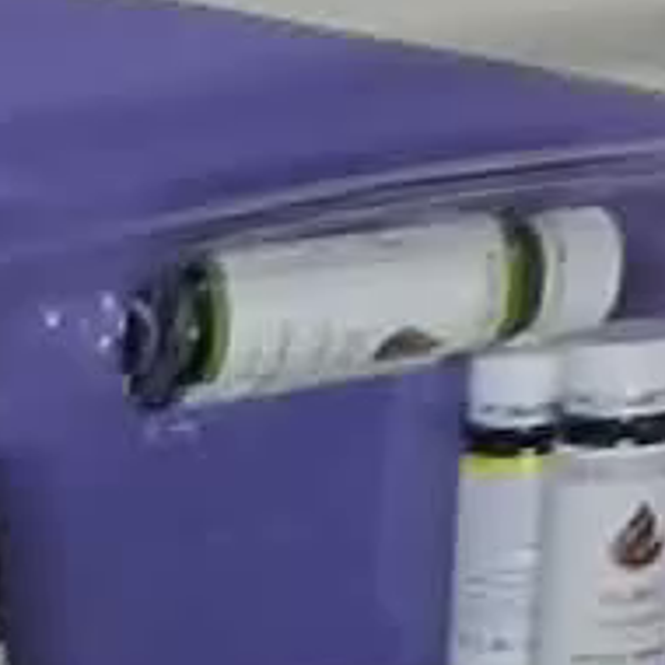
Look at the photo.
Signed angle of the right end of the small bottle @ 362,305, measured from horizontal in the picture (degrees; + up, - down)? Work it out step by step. Ends: right 621,257; left 121,350
Result: 11
